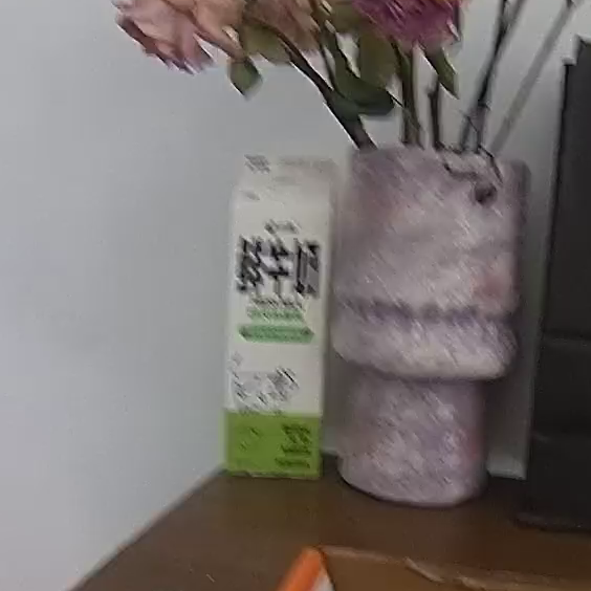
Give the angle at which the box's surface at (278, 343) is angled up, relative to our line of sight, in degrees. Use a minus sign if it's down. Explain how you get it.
Normal (right, down, forward): (-0.08, 0.10, -0.99)
Result: -9
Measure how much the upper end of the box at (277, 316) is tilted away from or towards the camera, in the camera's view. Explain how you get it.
Ends: upper (284, 158); lower (274, 475)
Axis, lower to upper (right, down, forward): (0.04, -0.99, -0.09)
Result: towards by 7 degrees
